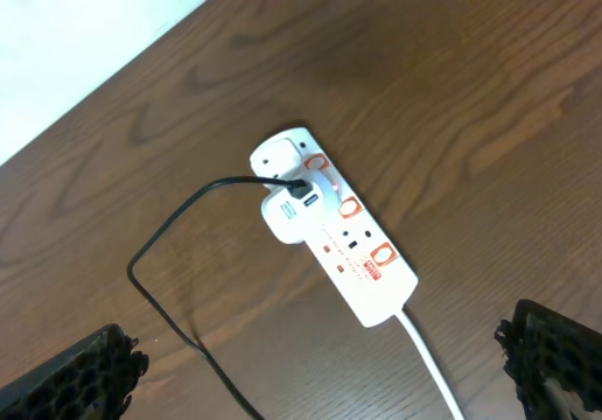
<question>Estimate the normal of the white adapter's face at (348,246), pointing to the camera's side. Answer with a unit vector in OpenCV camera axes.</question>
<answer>(-0.20, -0.11, -0.97)</answer>
